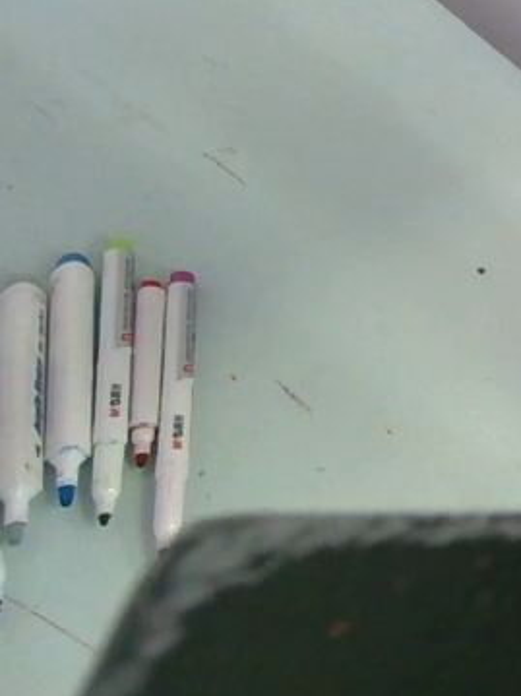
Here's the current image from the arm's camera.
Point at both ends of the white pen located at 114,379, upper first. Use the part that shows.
123,239 and 104,524
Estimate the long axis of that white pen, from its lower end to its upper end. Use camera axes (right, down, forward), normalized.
x=-0.05, y=-0.81, z=0.58
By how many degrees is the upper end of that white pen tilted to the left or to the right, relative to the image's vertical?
4 degrees to the right
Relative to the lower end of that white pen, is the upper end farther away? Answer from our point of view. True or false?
true
